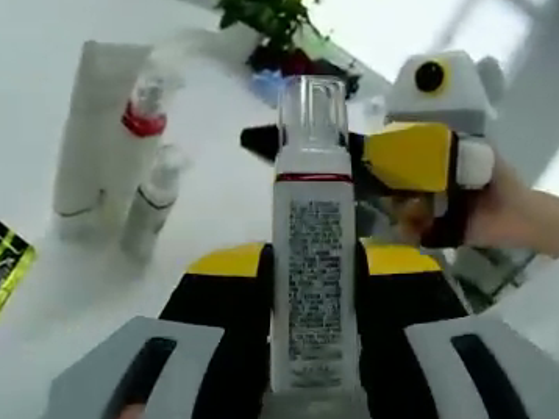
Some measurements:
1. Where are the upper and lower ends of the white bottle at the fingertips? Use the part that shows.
(315, 77) and (313, 393)
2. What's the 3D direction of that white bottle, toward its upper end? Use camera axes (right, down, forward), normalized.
(0.04, -0.98, 0.20)
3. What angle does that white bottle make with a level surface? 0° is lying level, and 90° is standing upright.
36 degrees.
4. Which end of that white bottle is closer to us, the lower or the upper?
The lower end.
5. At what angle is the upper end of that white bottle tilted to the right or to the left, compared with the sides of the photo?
0 degrees.
